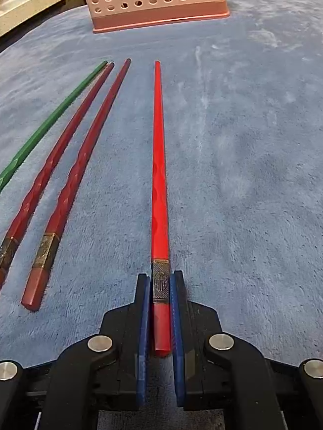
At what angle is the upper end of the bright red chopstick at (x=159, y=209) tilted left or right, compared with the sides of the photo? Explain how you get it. Ends: upper (x=157, y=61); lower (x=162, y=357)
Result: 1 degree left
